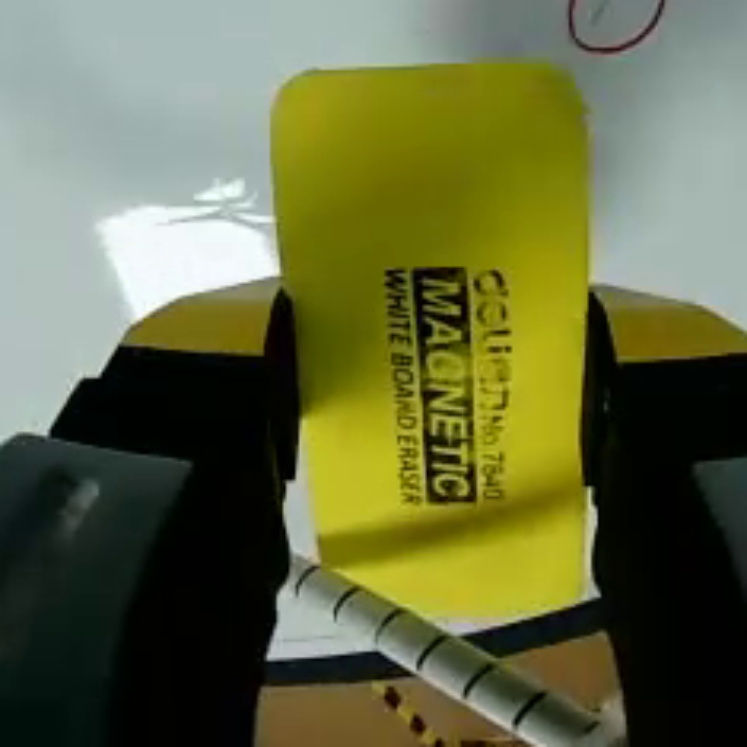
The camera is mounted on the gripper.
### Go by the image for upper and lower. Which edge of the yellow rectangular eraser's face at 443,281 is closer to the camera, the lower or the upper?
upper

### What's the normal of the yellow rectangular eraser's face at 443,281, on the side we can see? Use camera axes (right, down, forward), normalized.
[-0.12, 0.39, -0.91]

